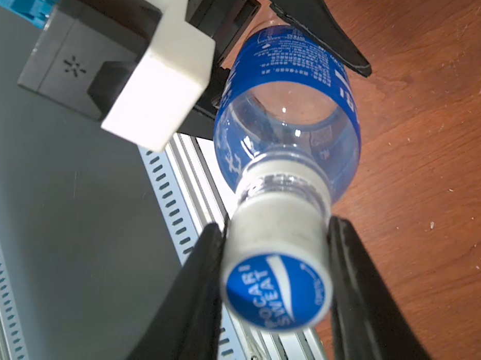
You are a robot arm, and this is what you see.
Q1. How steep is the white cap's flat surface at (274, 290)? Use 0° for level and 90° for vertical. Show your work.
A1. Normal (right, down, forward): x=-0.16, y=0.56, z=-0.81
Up: x=-0.47, y=0.28, z=-0.84
Result: 24 degrees

